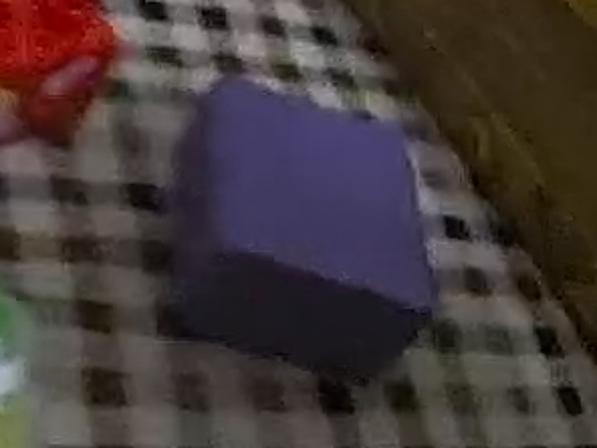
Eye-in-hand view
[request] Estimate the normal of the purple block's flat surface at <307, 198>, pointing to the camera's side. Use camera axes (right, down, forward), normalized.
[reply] x=0.47, y=-0.61, z=-0.64
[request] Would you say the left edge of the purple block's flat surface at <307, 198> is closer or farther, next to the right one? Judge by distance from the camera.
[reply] Closer.
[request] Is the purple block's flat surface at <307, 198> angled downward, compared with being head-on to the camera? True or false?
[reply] False.
